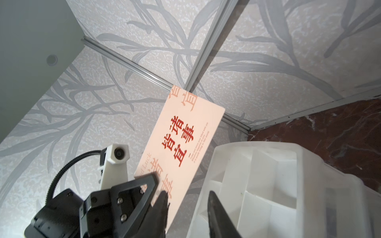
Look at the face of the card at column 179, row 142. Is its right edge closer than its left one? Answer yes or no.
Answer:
yes
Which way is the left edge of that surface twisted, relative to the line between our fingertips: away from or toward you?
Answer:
away from me
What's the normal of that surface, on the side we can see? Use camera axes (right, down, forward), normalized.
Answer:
x=-0.61, y=-0.22, z=-0.76
